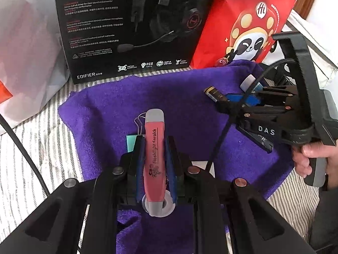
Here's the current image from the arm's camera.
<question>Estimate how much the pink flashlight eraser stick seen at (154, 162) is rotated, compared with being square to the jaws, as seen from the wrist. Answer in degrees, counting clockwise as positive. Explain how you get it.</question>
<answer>Ends: upper (154, 108); lower (154, 216)
Axis, lower to upper (right, down, forward): x=-0.04, y=-0.95, z=0.30
Fingers: x=-0.11, y=-0.43, z=0.90
Result: 0</answer>
